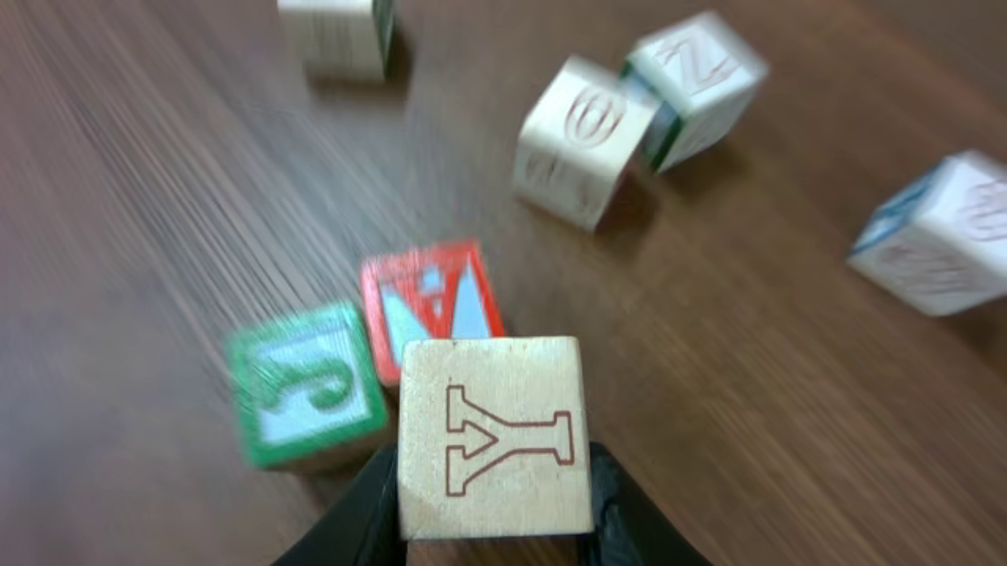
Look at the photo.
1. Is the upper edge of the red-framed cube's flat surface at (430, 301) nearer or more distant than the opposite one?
more distant
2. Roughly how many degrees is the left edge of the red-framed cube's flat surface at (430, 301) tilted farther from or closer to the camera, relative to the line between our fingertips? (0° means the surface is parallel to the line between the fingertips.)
closer by 4°
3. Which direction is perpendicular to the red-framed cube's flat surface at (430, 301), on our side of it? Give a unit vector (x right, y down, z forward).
[0.07, -0.39, -0.92]
